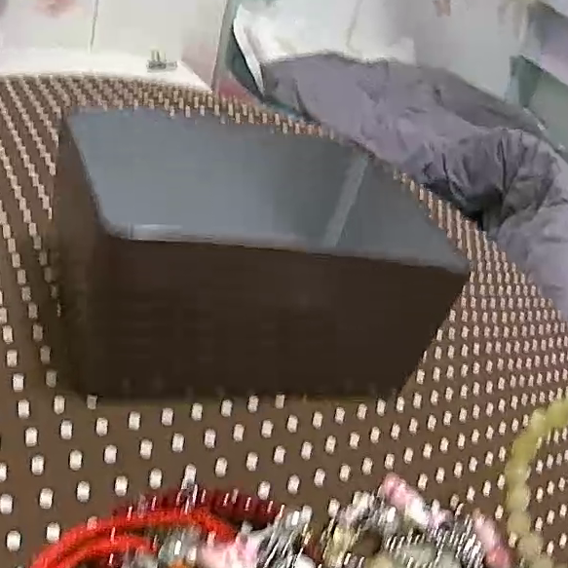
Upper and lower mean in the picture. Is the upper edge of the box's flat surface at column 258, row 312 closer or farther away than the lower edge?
closer

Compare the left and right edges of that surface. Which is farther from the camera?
right

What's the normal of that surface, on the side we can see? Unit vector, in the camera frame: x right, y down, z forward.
[0.36, 0.62, -0.69]

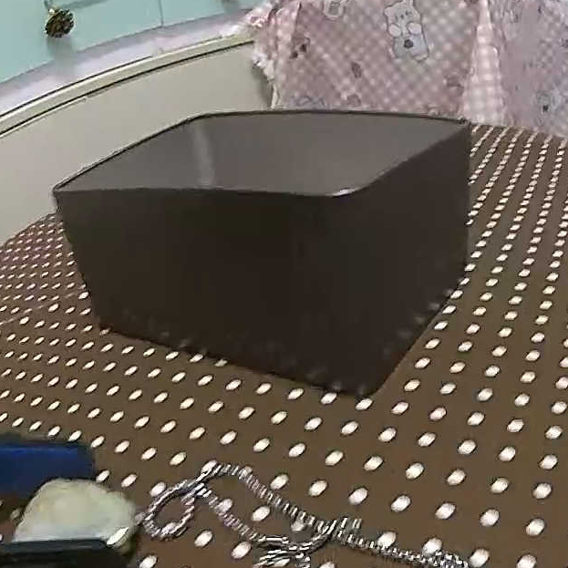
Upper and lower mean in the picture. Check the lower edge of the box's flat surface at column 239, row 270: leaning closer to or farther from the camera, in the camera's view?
farther

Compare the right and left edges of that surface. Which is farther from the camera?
left

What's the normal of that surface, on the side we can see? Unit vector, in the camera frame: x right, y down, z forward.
[-0.54, 0.49, -0.68]

